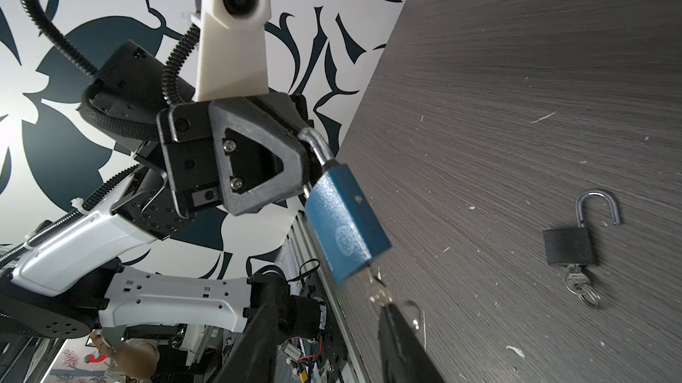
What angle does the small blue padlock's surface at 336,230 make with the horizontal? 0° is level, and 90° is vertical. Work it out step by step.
Normal (right, down, forward): x=-0.73, y=0.17, z=-0.67
Up: x=-0.83, y=-0.29, z=-0.47
Result: 30 degrees
